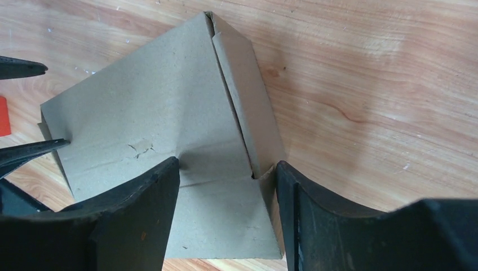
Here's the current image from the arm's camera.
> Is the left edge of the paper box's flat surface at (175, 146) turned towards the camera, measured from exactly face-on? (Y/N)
N
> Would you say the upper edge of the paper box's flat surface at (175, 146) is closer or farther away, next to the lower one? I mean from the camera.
Closer
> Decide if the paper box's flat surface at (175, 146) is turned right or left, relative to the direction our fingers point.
Left
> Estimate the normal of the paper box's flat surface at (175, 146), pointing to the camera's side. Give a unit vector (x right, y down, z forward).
x=-0.40, y=0.18, z=-0.90
